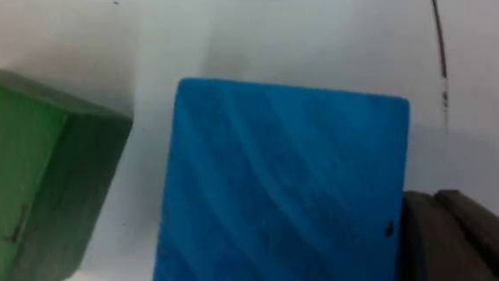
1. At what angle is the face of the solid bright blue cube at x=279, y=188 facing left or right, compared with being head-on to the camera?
1 degree left
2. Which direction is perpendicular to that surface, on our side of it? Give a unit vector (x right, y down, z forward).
(-0.07, -0.05, -1.00)
